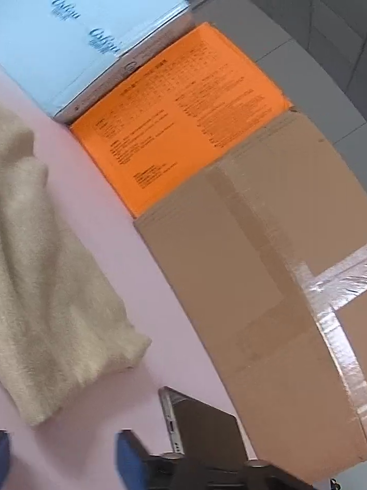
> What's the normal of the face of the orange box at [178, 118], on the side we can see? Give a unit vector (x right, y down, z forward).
[-0.24, -0.07, -0.97]
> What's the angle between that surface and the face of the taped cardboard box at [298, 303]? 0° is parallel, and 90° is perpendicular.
4 degrees.
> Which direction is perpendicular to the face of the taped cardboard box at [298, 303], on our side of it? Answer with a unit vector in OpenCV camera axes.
[-0.29, -0.11, -0.95]
